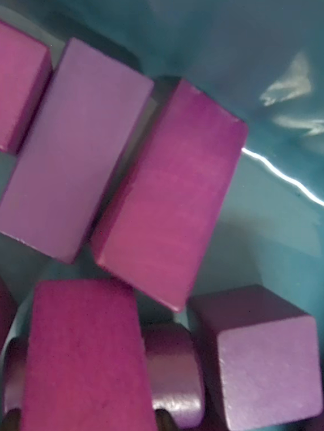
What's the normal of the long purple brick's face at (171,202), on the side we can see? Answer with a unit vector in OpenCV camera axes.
x=0.28, y=-0.07, z=-0.96
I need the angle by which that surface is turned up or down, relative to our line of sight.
6° up
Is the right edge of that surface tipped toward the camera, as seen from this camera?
no
